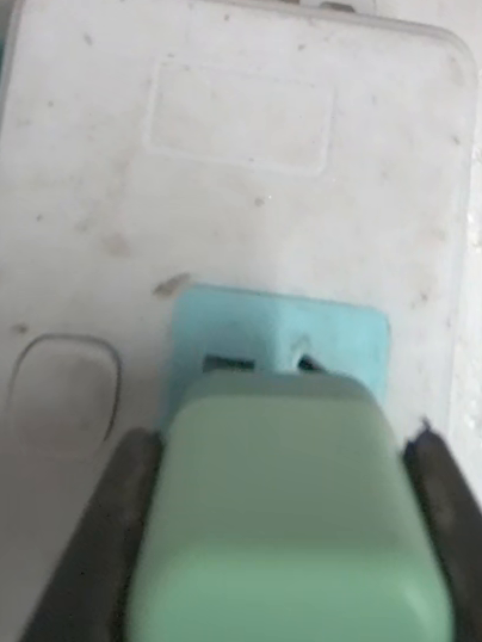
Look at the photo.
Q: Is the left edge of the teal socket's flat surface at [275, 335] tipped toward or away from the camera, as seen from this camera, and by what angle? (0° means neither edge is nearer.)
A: 5° toward the camera
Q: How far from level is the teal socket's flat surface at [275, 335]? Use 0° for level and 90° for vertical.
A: 1°
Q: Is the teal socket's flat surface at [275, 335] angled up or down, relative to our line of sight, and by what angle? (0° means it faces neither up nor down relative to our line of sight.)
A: 11° down
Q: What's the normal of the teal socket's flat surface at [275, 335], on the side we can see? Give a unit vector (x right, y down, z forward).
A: [0.04, 0.17, -0.98]
